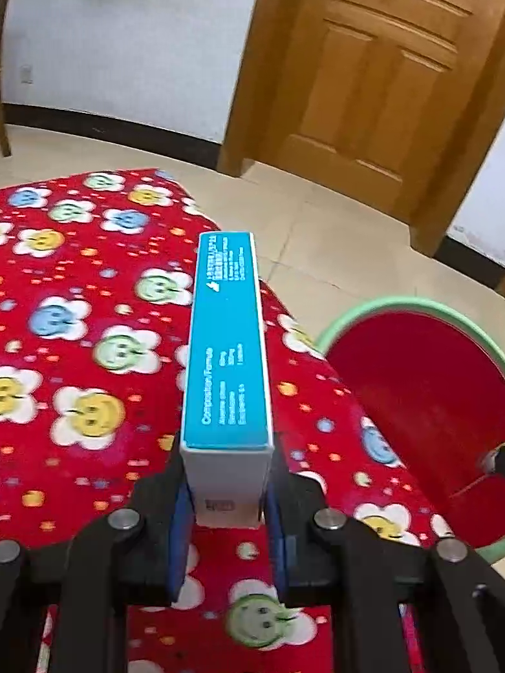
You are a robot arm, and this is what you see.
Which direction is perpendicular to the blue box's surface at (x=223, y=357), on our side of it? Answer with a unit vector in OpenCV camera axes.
[-0.04, -0.69, -0.73]

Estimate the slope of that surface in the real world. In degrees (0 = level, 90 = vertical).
15°

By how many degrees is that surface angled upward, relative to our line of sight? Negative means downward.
41

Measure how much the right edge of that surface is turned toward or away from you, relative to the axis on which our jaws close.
toward by 5°

